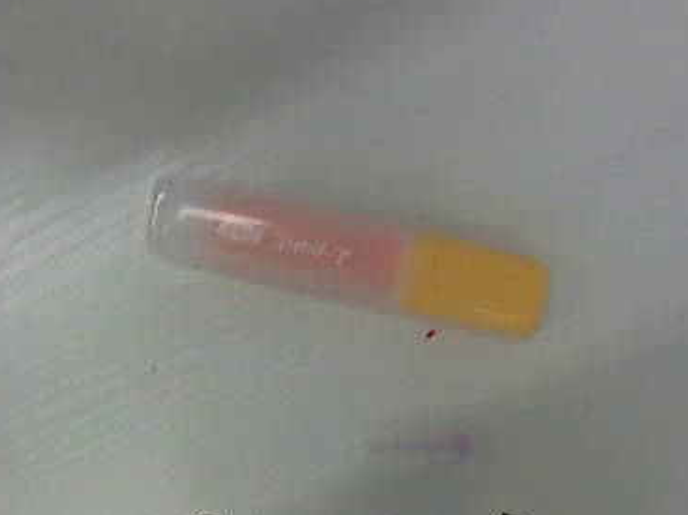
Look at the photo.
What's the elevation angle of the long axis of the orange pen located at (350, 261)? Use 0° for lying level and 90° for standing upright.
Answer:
6 degrees
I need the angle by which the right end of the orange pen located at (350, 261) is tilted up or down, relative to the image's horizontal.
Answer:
13 degrees down
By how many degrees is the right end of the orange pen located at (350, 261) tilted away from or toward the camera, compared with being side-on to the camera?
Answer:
1 degree toward
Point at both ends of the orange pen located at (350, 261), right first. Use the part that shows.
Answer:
(546, 307) and (147, 215)
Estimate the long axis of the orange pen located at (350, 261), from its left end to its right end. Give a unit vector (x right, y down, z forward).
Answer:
(0.98, 0.22, -0.02)
